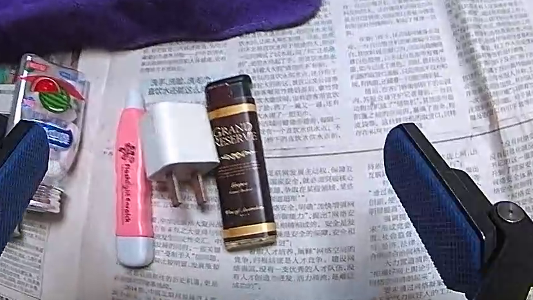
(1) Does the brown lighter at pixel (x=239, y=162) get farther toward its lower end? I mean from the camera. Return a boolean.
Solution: False
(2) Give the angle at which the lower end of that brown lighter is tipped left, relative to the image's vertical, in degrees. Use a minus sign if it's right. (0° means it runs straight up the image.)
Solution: -7
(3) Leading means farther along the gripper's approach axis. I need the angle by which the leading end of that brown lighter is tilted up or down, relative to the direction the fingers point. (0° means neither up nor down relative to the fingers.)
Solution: Up by 39°.
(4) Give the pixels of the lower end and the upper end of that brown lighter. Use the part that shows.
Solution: (x=250, y=248) and (x=228, y=76)
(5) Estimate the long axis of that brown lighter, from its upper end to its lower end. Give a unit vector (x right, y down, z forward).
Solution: x=0.16, y=0.95, z=-0.26
